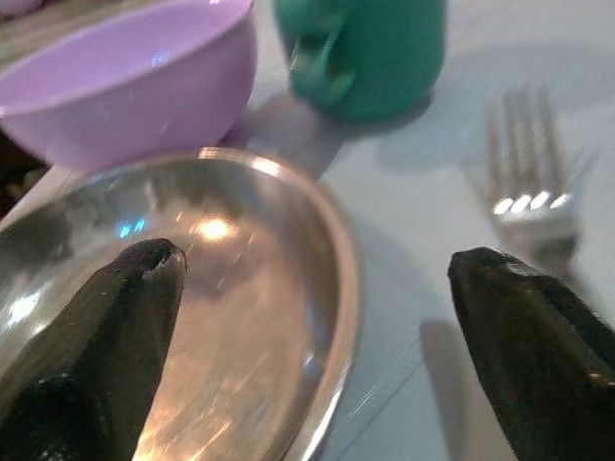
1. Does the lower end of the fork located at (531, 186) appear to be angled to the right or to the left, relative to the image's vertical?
right
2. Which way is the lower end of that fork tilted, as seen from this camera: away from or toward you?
toward
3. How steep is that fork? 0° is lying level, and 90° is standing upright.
0 degrees
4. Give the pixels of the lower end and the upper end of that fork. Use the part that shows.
(546, 283) and (516, 89)
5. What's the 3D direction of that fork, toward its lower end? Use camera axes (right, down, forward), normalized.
x=-0.25, y=0.71, z=-0.66
